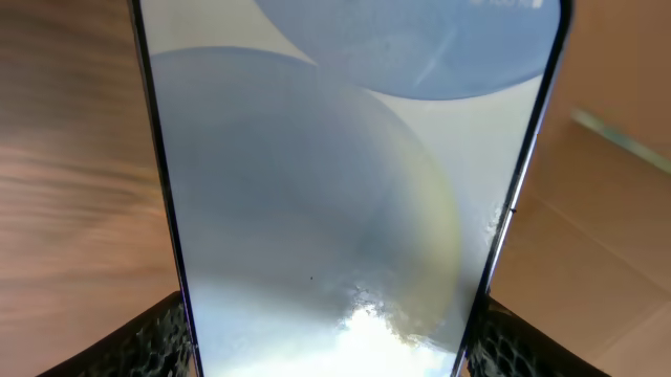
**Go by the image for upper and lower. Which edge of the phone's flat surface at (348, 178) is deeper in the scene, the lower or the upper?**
the lower edge

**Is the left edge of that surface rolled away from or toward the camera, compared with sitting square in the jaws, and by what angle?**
0°

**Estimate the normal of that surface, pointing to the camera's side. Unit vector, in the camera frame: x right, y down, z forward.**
(-0.01, 0.41, -0.91)

